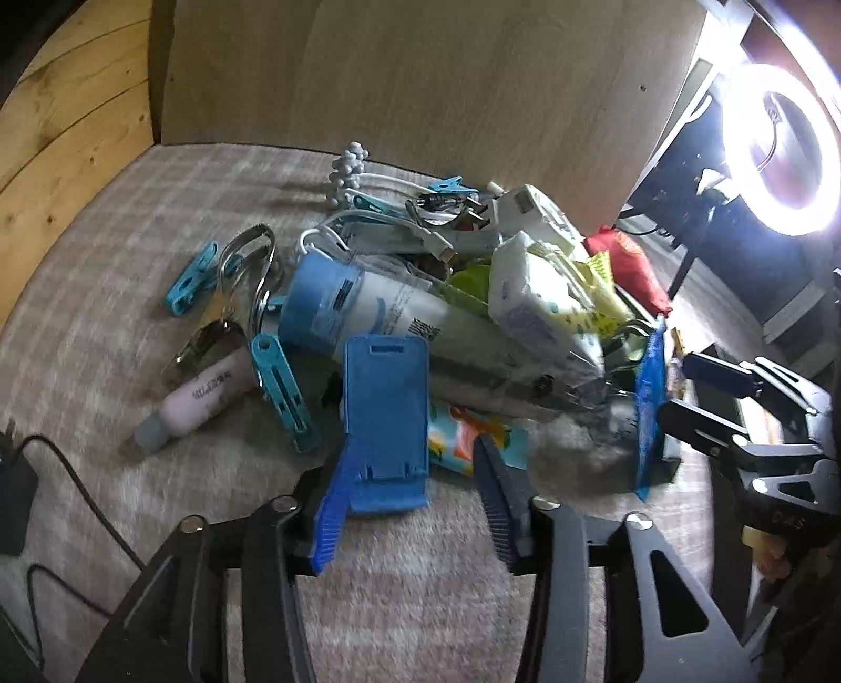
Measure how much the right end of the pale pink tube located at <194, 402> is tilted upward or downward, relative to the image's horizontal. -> Up by 36 degrees
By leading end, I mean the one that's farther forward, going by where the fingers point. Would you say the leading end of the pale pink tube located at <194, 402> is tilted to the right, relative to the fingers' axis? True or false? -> True
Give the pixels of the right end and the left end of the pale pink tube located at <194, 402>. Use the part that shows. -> <253, 360> and <138, 445>
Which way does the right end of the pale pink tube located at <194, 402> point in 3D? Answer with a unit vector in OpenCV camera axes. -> x=0.74, y=-0.51, z=0.44
